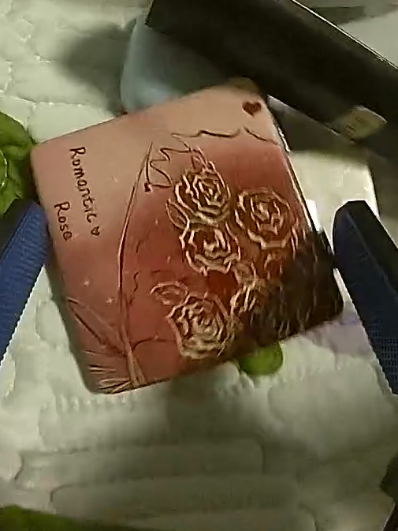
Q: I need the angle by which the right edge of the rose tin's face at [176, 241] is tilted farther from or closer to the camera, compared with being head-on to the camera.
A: Closer to the camera by 3°
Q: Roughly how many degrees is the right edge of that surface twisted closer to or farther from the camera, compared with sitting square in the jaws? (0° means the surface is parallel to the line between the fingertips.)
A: Closer to the camera by 3°
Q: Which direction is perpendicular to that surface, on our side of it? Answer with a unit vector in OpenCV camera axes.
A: x=-0.01, y=-0.01, z=-1.00
